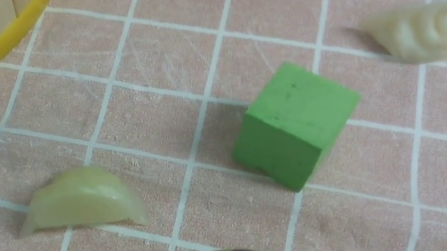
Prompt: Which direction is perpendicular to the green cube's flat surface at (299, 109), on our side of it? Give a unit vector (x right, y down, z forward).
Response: (0.15, -0.60, -0.78)

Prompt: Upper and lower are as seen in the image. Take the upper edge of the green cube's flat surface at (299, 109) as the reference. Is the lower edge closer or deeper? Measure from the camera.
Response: Closer.

